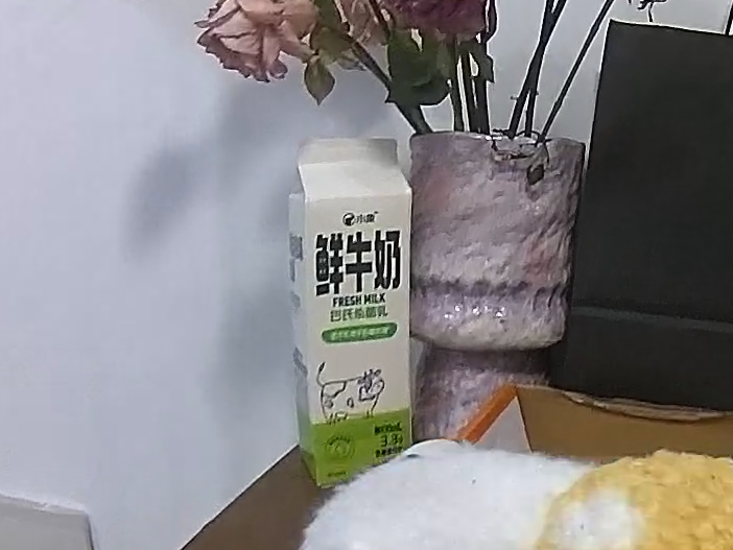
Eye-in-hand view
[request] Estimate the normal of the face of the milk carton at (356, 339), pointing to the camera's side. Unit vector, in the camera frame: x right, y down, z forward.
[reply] (0.23, 0.13, -0.96)
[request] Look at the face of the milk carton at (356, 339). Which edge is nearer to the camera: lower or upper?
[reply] the upper edge
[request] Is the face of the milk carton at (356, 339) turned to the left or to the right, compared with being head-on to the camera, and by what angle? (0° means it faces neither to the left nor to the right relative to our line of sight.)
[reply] to the right by 13°
